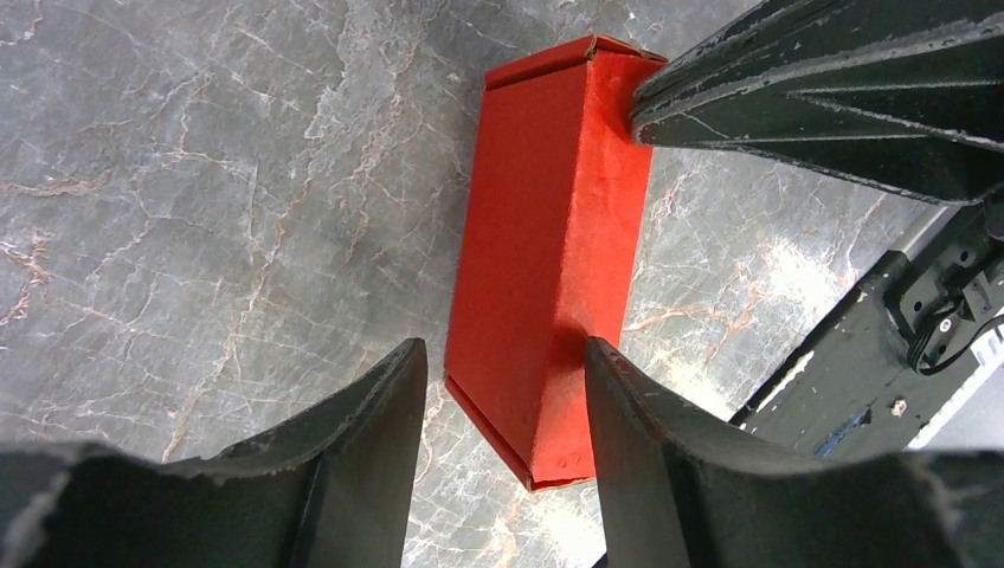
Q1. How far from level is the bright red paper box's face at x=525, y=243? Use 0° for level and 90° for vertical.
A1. 81 degrees

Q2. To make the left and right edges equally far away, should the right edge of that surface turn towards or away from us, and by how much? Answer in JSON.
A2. {"turn": "away", "degrees": 62}

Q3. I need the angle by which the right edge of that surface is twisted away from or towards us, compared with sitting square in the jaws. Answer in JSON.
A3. {"direction": "towards", "degrees": 64}

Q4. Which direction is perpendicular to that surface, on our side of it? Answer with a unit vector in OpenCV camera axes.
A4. (-0.90, -0.04, -0.43)

